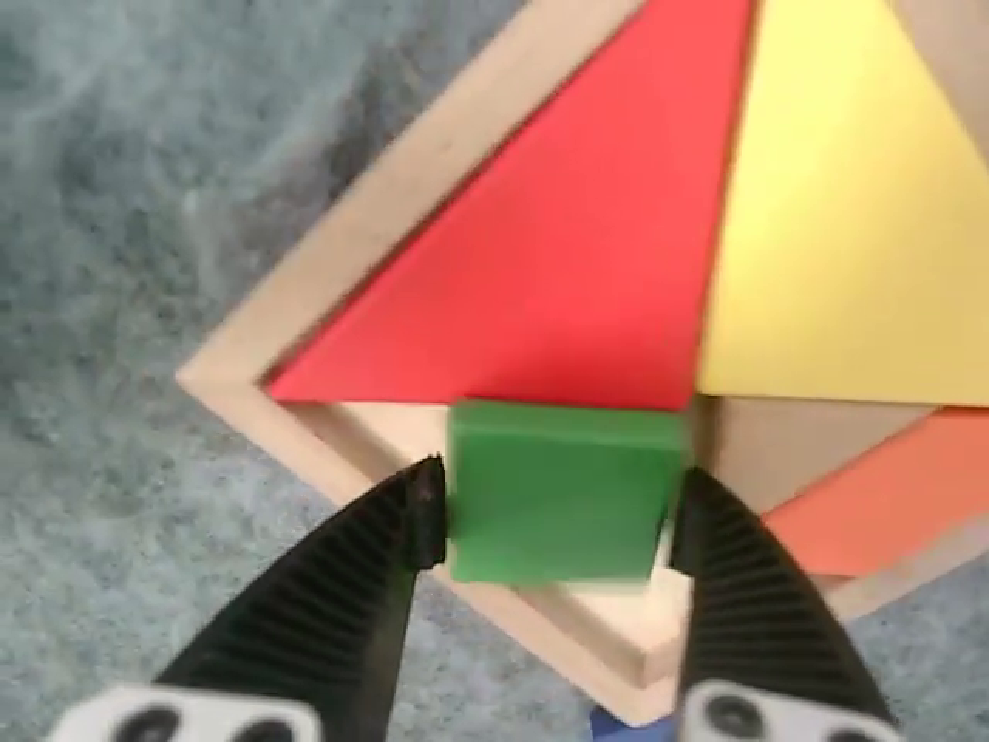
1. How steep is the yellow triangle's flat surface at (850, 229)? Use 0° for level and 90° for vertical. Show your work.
Normal (right, down, forward): (-0.04, 0.46, -0.88)
Up: (-0.03, 0.49, -0.87)
Result: 2°
